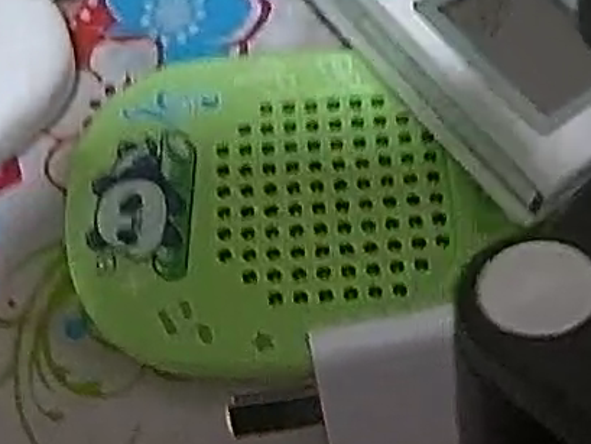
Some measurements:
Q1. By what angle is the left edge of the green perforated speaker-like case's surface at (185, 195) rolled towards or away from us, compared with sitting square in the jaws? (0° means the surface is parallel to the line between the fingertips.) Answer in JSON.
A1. {"direction": "away", "degrees": 1}

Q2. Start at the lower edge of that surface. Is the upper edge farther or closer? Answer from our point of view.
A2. Farther.

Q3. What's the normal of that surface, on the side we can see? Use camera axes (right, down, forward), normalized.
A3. (-0.05, -0.35, -0.94)

